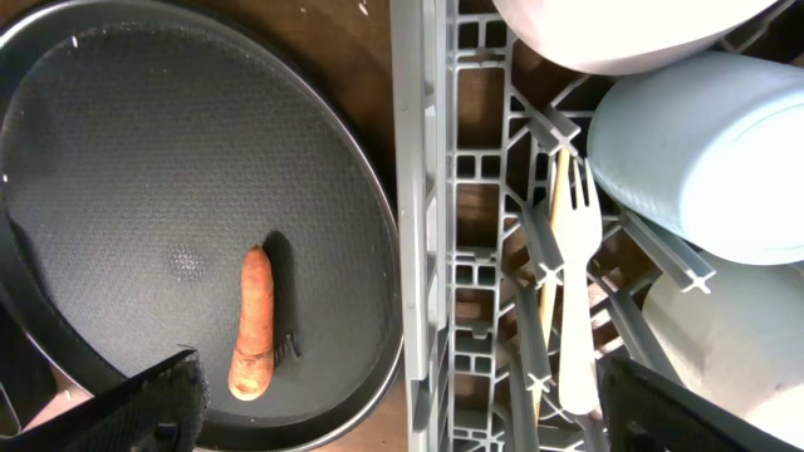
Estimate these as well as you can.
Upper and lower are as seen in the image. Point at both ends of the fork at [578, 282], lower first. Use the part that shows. [573, 413] and [581, 158]
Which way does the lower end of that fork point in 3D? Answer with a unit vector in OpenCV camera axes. x=0.13, y=0.92, z=0.37
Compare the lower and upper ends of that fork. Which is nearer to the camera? The upper end
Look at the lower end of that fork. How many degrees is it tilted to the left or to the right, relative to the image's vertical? 2 degrees to the left
